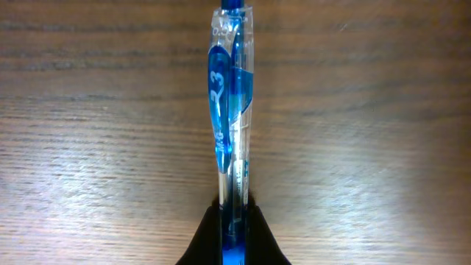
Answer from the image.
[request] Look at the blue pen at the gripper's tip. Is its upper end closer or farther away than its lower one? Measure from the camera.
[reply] Closer.
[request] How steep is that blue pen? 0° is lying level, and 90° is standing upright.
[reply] 5°.
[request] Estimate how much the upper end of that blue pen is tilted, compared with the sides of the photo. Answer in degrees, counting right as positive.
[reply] 0
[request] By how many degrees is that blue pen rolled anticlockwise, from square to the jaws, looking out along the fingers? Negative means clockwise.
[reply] 1
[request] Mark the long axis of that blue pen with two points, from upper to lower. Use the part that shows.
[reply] (231, 0) and (234, 264)
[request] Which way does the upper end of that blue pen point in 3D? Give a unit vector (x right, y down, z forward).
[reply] [0.00, -0.95, -0.31]
